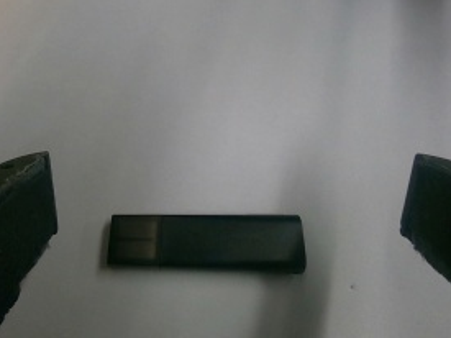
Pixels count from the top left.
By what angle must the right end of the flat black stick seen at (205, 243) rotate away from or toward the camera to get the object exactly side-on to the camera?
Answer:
turn it 4° toward the camera
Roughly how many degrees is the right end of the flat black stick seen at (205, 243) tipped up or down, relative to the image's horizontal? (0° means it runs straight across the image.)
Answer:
2° down
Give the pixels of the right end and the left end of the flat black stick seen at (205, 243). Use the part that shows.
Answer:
(305, 246) and (108, 239)
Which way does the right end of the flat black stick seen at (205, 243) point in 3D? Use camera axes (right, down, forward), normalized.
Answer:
x=0.99, y=0.04, z=0.11
